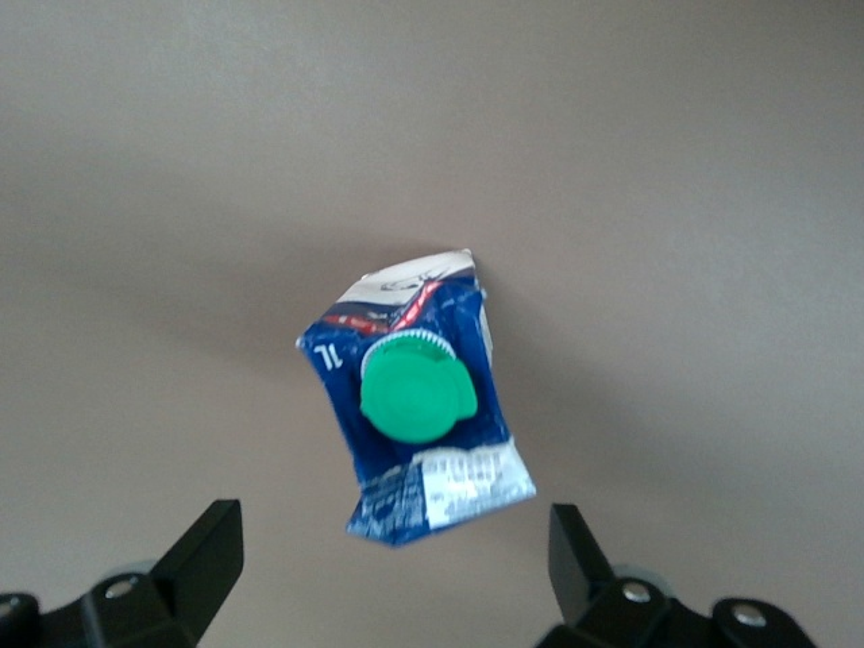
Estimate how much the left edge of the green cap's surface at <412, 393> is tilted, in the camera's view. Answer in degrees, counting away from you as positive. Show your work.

Normal (right, down, forward): (-0.06, 0.20, -0.98)
Result: 6

